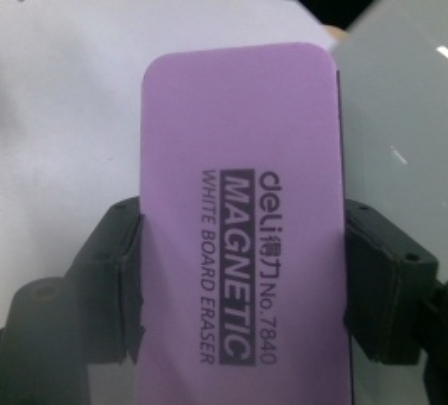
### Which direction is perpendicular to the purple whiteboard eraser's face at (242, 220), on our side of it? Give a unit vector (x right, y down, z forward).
(-0.10, -0.14, -0.99)

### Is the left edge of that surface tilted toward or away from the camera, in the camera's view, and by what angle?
away by 3°

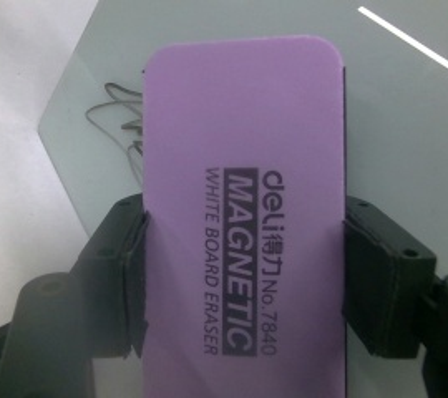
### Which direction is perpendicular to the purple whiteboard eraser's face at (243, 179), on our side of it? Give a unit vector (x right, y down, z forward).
(-0.08, 0.07, -0.99)

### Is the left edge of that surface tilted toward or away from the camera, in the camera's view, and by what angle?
away by 2°

